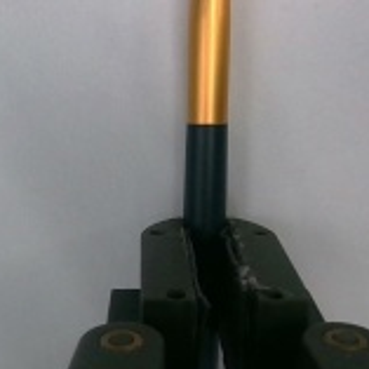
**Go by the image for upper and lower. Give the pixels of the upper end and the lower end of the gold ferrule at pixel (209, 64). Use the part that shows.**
(210, 1) and (207, 123)

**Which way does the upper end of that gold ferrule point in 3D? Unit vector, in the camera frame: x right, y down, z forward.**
x=0.01, y=-0.99, z=-0.10

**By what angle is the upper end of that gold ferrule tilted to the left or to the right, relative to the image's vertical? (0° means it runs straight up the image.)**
2° right

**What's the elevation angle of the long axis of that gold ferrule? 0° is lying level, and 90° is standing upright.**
2°

